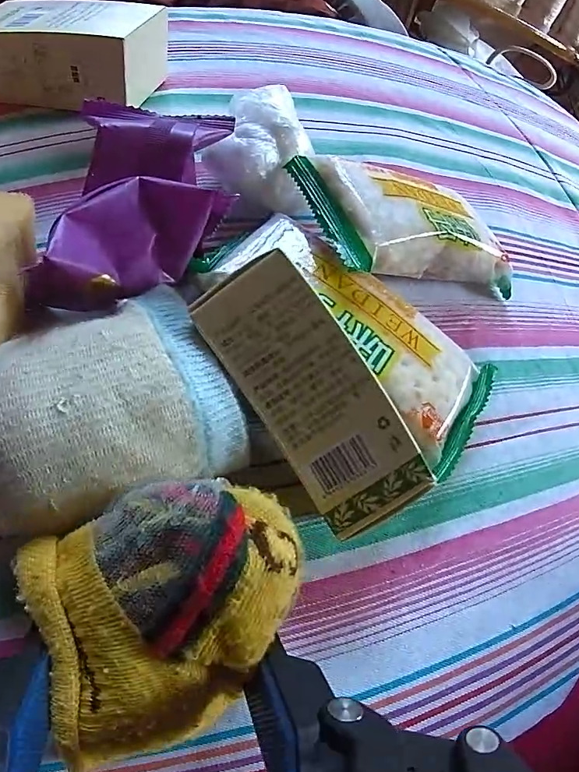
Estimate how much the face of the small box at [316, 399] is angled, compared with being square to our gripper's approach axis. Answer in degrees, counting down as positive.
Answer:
-2
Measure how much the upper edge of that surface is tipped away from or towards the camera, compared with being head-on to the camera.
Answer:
1 degree towards.
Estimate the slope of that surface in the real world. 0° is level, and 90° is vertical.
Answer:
32 degrees.
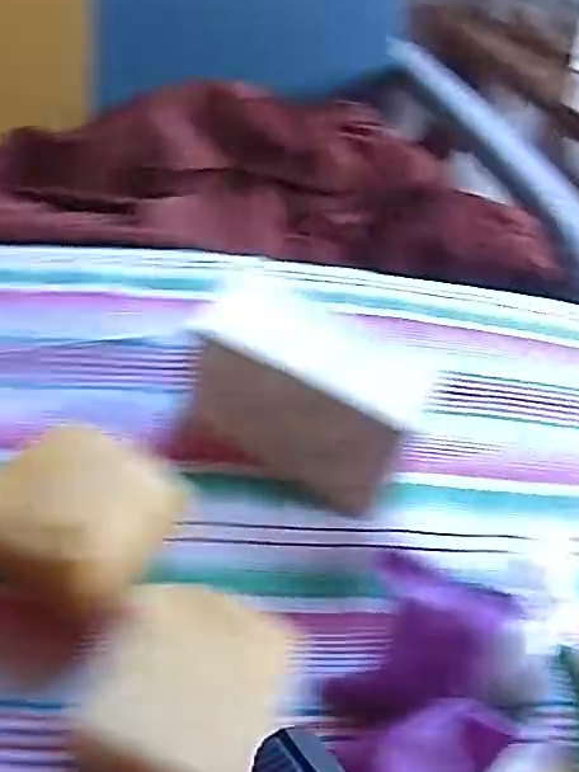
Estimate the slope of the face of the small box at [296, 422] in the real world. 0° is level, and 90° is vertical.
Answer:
90 degrees.
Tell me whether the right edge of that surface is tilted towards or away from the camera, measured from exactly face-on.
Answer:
Towards.
